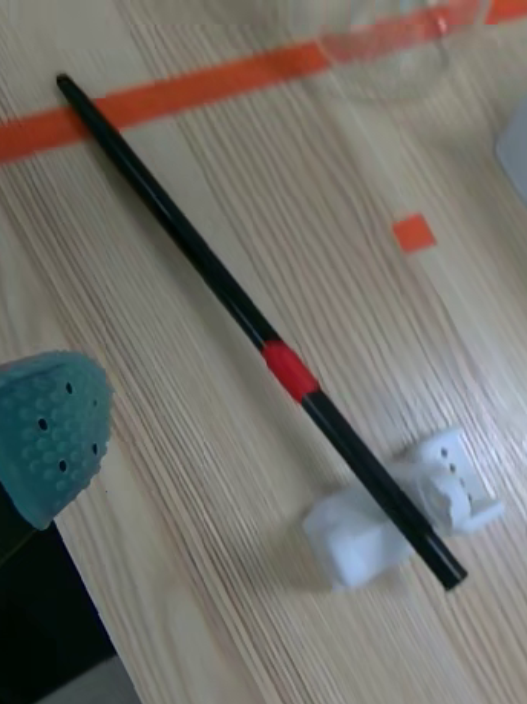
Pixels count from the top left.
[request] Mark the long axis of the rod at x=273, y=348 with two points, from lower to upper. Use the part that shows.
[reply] x=459, y=582 and x=58, y=76
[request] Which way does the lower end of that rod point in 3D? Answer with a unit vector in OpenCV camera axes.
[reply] (0.58, 0.75, -0.31)
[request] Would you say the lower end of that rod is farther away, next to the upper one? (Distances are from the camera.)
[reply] nope
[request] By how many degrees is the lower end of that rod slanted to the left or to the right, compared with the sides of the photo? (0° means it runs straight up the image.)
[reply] 38° to the right
